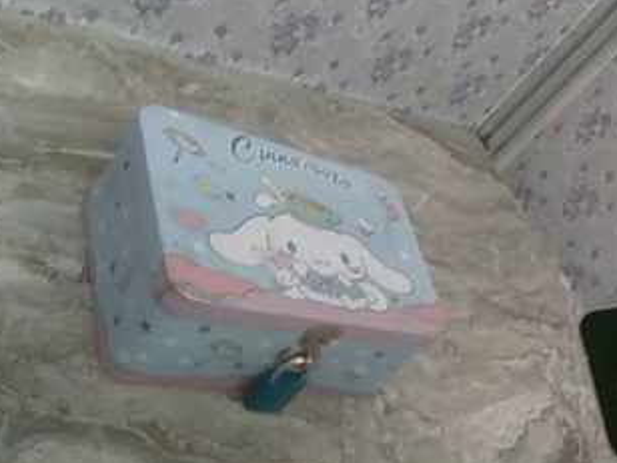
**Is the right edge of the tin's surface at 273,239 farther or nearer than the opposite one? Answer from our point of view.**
Farther.

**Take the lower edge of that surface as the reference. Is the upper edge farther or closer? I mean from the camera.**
Farther.

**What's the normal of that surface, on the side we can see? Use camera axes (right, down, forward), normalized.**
x=0.53, y=-0.61, z=-0.59

